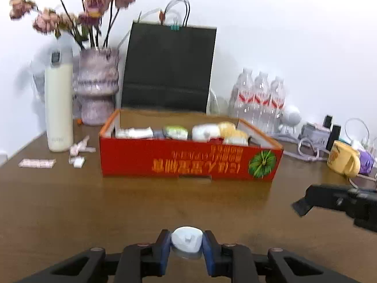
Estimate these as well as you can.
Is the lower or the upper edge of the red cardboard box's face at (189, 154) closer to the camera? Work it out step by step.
Normal (right, down, forward): [0.16, 0.37, -0.92]
Result: Upper.
